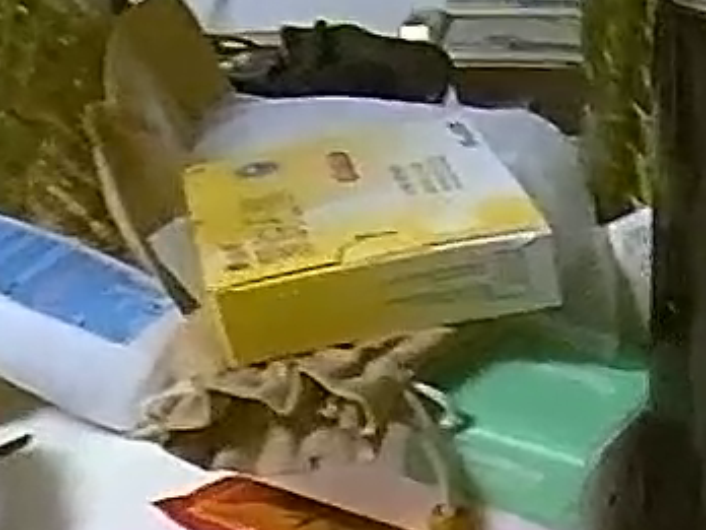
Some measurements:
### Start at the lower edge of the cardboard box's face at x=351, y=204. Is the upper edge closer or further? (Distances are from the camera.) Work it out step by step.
Normal (right, down, forward): (-0.17, -0.89, -0.43)
Result: Further

